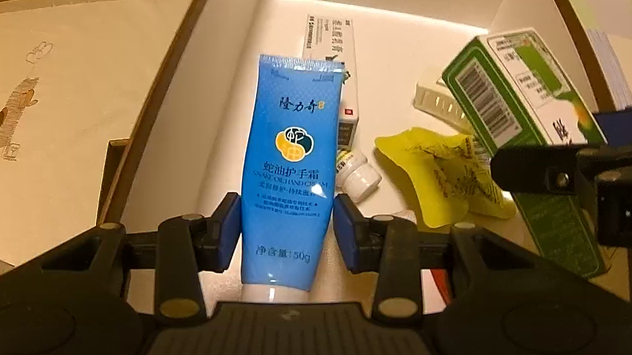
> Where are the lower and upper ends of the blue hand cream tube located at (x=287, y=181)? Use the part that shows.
(x=275, y=304) and (x=299, y=58)
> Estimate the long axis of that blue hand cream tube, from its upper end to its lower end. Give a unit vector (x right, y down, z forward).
x=-0.06, y=0.96, z=-0.28
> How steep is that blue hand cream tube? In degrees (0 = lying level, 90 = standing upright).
7°
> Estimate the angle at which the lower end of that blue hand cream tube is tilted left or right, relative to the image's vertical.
6° left
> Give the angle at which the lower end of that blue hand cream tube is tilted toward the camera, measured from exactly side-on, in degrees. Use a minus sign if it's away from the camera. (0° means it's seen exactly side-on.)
17
